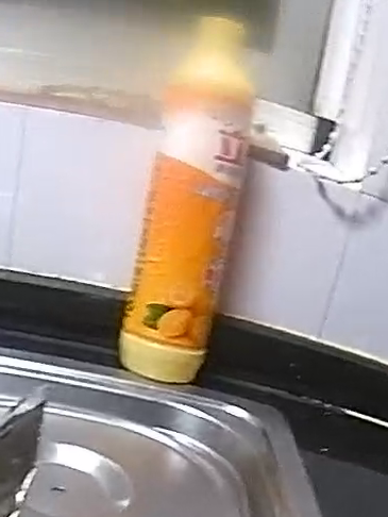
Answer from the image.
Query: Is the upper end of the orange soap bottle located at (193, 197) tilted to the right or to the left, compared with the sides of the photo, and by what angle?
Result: 11 degrees right.
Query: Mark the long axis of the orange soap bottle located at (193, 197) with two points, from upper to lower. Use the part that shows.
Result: (225, 17) and (154, 379)
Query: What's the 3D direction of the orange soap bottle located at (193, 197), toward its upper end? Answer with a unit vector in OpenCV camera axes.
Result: x=0.24, y=-0.97, z=-0.09
